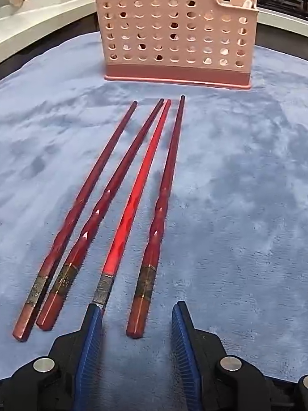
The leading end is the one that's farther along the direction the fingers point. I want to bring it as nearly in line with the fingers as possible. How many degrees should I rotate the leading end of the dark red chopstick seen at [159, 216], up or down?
turn it 42 degrees down
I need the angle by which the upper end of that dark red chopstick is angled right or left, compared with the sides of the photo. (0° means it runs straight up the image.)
12 degrees right
